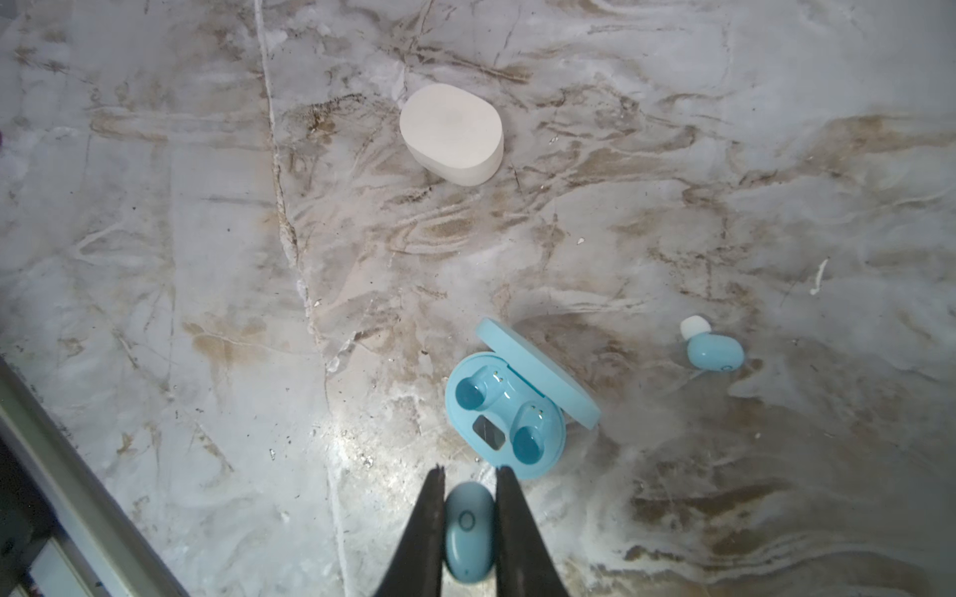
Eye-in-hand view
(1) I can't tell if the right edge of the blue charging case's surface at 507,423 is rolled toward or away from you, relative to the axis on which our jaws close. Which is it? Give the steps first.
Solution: Normal (right, down, forward): (-0.14, -0.19, -0.97)
Line between the fingertips: (1.00, 0.01, 0.02)
Result: toward
